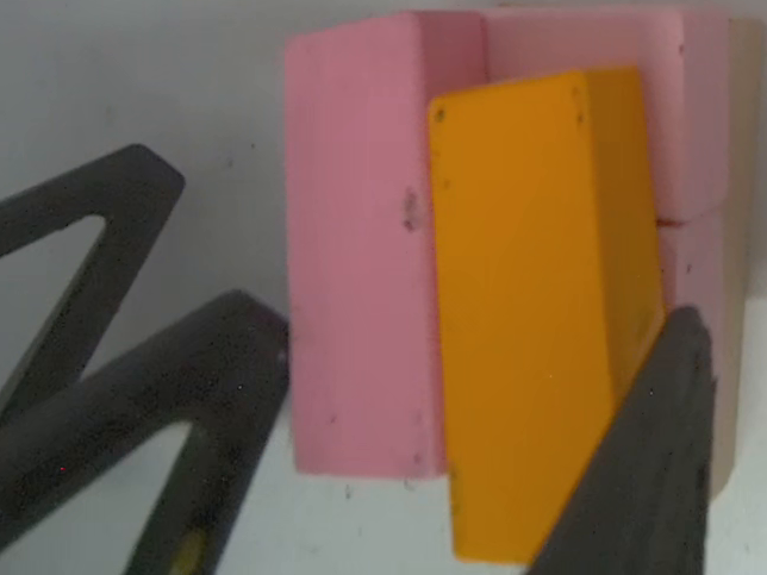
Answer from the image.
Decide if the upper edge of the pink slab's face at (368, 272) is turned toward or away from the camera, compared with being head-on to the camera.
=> toward the camera
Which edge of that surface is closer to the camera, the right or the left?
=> the right edge
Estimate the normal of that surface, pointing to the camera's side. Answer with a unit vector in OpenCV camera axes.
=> [-0.70, 0.22, -0.68]
